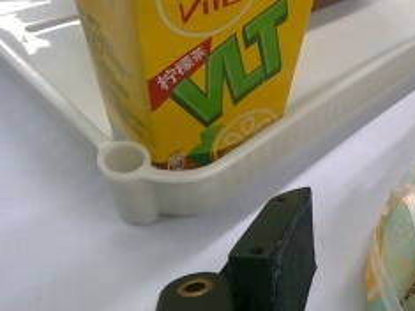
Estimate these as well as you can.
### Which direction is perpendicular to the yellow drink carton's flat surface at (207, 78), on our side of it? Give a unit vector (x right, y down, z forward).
(0.53, 0.67, -0.52)

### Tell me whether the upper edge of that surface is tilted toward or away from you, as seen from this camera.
Toward

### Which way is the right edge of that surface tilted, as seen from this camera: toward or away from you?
Away

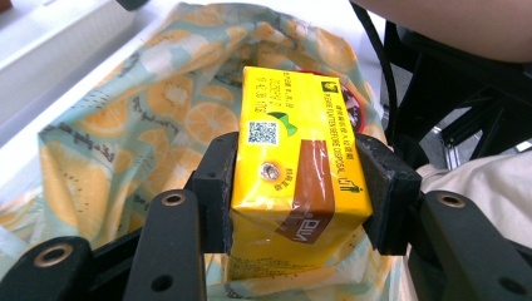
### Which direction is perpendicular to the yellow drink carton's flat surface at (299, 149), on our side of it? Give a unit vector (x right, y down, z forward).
(0.12, -0.60, -0.79)

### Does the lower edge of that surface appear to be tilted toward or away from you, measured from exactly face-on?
Toward

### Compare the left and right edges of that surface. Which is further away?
Right

